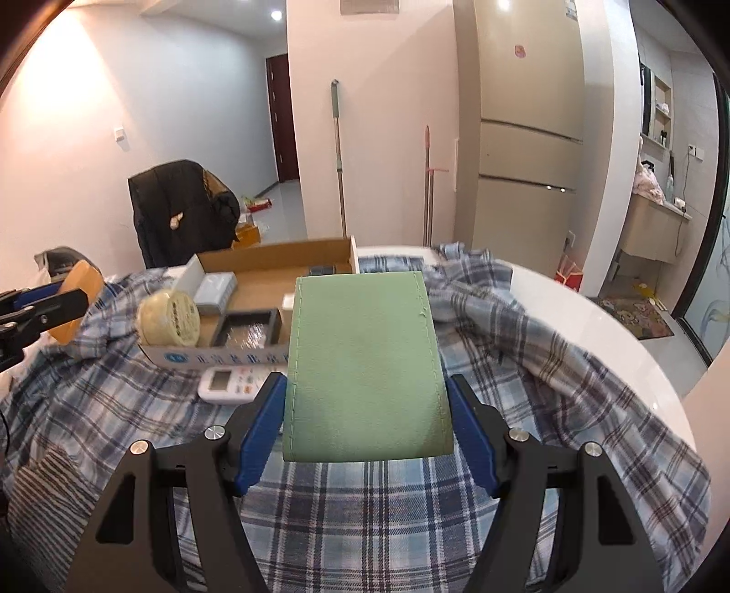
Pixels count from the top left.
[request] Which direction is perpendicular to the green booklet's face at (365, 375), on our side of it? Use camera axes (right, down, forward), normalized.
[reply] (-0.02, -0.57, -0.82)
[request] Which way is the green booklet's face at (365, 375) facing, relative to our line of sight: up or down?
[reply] up
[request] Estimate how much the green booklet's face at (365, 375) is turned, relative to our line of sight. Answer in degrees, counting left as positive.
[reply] 1
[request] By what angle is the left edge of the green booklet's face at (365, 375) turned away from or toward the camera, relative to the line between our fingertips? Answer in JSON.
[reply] {"direction": "away", "degrees": 1}
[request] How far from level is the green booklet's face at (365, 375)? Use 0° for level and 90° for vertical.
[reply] 18 degrees
